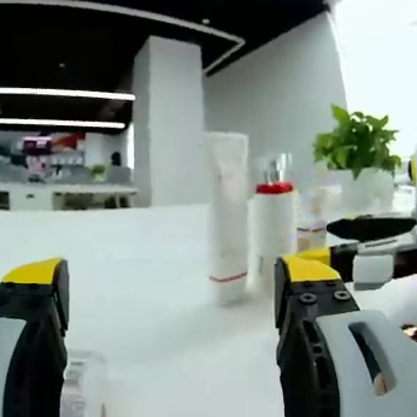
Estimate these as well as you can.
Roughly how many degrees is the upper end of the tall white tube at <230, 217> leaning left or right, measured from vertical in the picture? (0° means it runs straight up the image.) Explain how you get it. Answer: Ends: upper <225, 131>; lower <229, 303>
Result: Left by 1°.
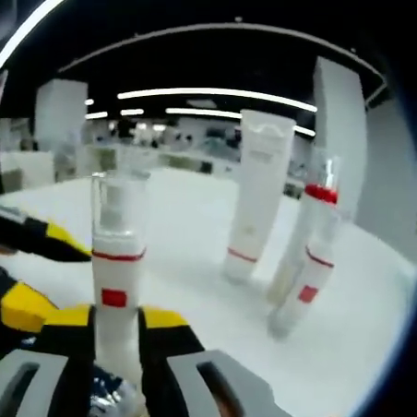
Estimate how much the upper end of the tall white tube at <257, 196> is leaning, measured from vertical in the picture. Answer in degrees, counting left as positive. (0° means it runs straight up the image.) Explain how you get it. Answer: Ends: upper <262, 111>; lower <236, 279>
Result: -9
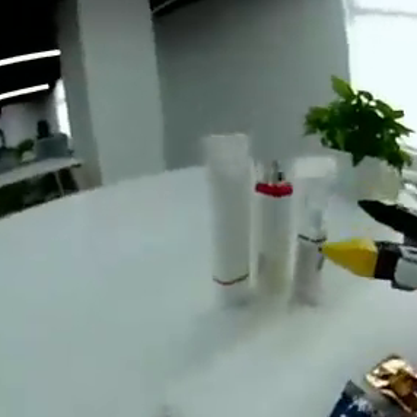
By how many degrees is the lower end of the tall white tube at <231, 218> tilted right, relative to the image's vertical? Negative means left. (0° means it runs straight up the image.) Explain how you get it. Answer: Ends: lower <230, 302>; upper <228, 134>
Result: 1
